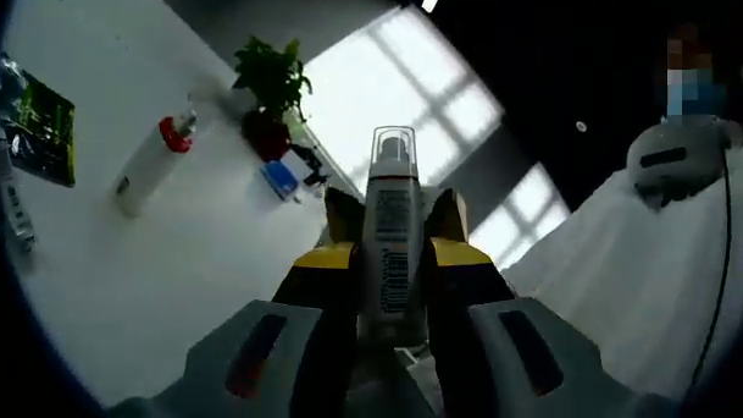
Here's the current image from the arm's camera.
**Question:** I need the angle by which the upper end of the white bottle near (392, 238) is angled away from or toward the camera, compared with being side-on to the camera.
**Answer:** 19° away.

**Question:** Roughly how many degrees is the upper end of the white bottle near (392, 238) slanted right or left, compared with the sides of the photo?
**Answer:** 1° right.

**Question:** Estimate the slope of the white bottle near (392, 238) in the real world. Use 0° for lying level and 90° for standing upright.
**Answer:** 38°.

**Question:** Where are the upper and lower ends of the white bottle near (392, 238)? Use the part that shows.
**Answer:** (394, 127) and (389, 346)

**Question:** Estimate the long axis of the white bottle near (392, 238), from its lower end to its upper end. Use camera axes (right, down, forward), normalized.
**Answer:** [0.06, -0.93, 0.37]

